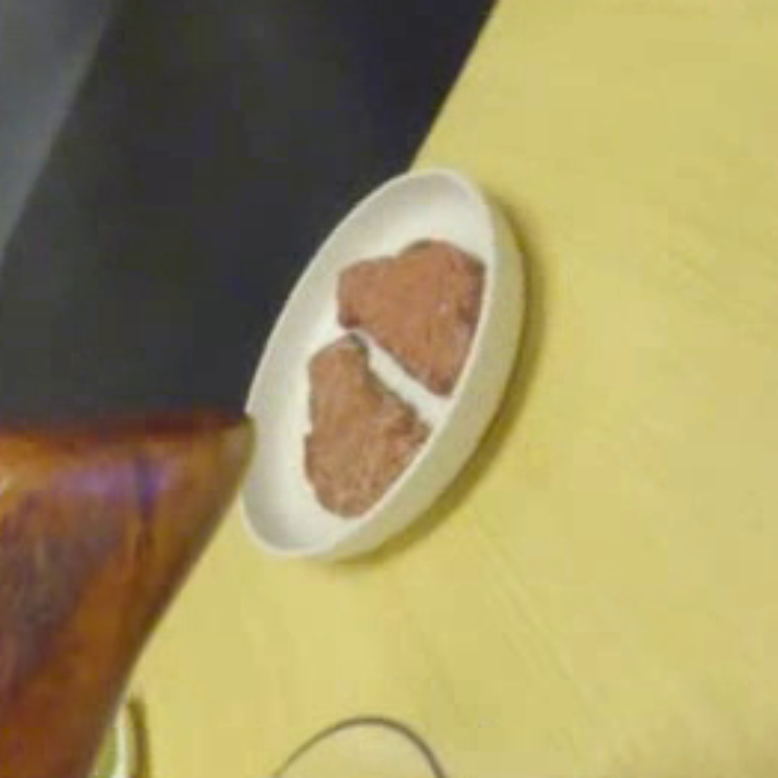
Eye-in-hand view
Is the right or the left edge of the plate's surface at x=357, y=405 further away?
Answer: Left.
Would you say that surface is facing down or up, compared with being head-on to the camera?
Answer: Up.
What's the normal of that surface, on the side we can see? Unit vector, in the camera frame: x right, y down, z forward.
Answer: [-0.77, -0.37, -0.53]
